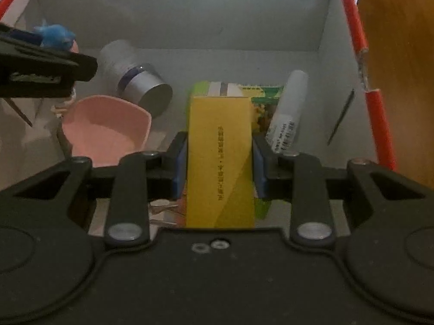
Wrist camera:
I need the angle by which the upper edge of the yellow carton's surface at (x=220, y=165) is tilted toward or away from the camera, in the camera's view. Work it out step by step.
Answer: Normal (right, down, forward): [-0.05, -0.32, -0.95]
Result: 18 deg away from the camera
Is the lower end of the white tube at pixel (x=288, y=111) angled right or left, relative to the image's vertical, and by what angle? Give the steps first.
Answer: Ends: lower (x=275, y=152); upper (x=301, y=70)
Result: 18 deg left
